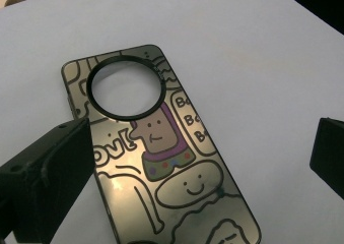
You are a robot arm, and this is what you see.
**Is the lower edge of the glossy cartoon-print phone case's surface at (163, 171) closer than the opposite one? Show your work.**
Normal (right, down, forward): [0.14, -0.44, -0.89]
Result: yes

